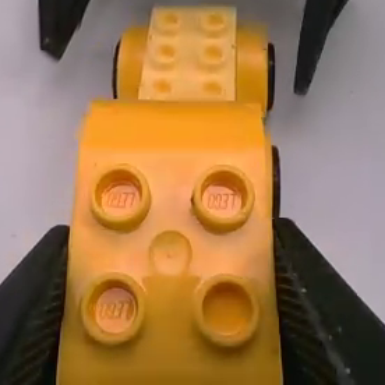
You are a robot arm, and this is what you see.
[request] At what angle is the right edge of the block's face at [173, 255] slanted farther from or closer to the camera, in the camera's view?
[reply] Closer by 4 degrees.
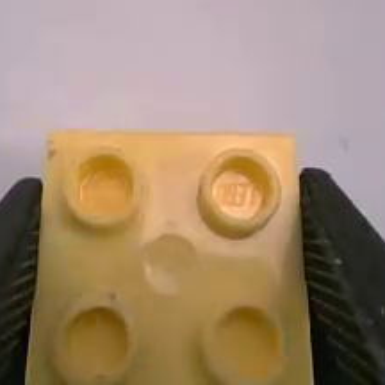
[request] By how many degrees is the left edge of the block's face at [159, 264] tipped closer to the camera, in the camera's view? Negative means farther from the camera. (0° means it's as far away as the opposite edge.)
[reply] 2
